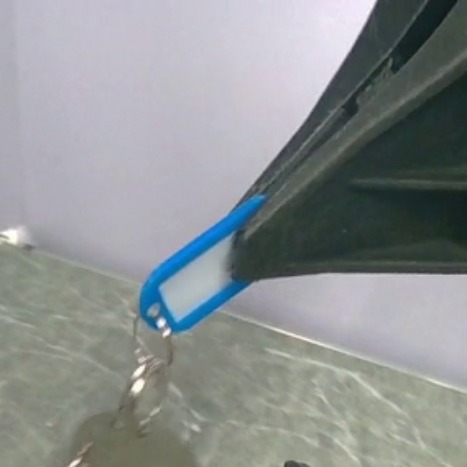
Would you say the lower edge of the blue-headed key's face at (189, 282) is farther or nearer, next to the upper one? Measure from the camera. farther
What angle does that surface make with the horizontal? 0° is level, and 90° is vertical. 76 deg
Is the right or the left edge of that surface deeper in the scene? right
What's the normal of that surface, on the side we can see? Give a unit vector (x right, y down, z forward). x=0.53, y=0.18, z=-0.83
